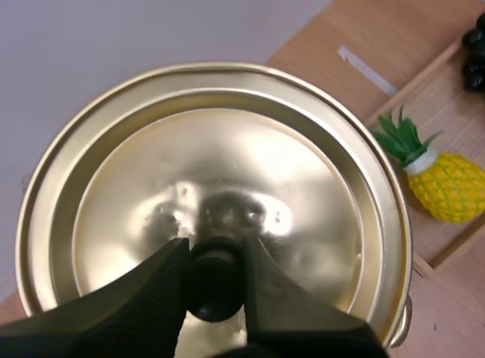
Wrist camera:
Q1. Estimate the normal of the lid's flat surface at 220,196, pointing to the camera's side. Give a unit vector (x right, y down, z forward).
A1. [0.00, -0.02, -1.00]

